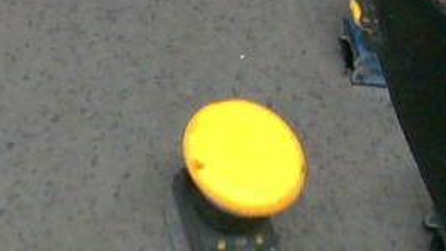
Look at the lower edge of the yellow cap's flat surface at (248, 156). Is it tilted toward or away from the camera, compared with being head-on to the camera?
toward the camera
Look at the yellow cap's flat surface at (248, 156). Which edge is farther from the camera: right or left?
the right edge
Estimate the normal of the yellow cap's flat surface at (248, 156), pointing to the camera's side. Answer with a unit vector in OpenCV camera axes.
[0.19, -0.46, -0.87]
